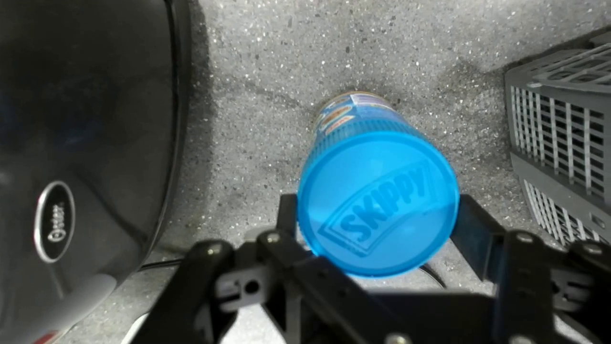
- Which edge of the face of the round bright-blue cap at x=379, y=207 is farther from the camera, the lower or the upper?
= the lower edge
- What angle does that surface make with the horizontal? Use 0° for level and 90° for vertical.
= 7°
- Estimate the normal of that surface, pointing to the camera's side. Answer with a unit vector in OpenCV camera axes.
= x=-0.07, y=0.27, z=-0.96
